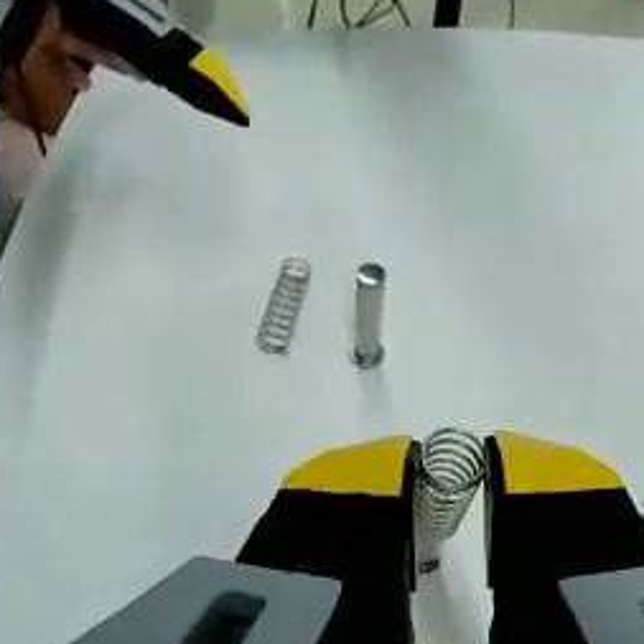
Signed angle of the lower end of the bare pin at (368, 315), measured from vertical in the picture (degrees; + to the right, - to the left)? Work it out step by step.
Ends: lower (365, 368); upper (372, 263)
Result: -4
